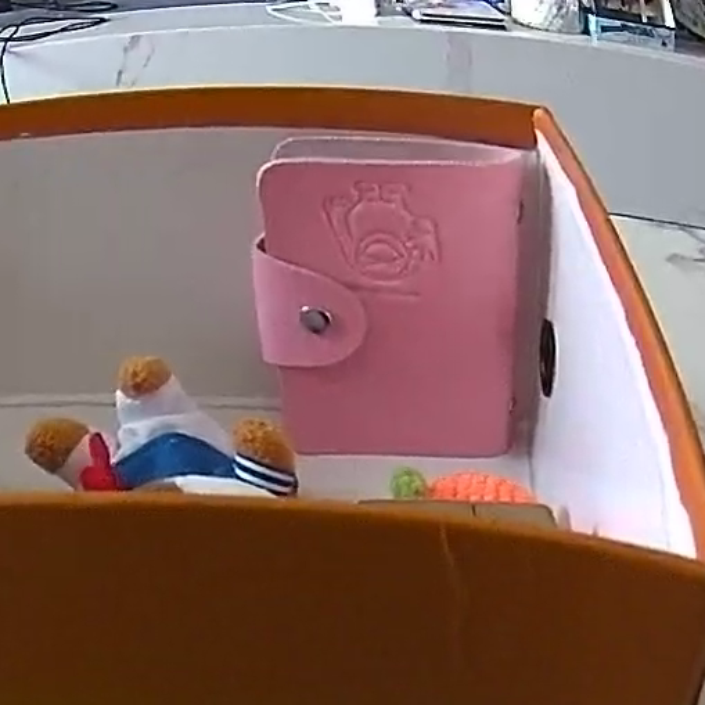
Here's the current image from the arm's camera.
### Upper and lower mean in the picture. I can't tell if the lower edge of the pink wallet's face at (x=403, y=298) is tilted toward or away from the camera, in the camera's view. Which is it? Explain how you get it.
Normal (right, down, forward): x=0.05, y=0.46, z=-0.89
Result: away

